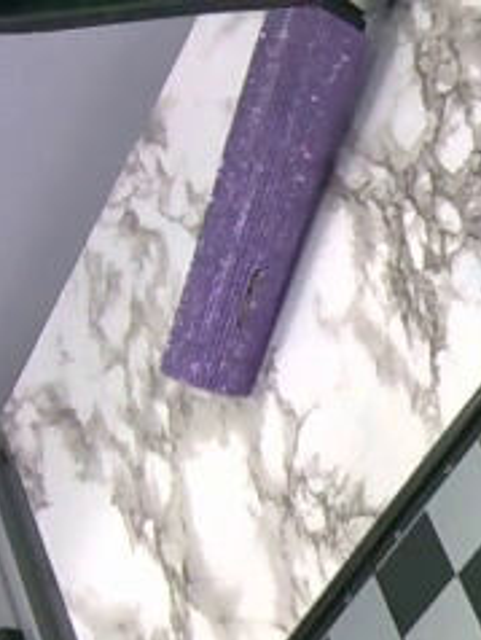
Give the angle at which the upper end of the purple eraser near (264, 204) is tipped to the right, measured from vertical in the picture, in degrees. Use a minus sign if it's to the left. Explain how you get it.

Ends: upper (328, 8); lower (203, 389)
Result: 18

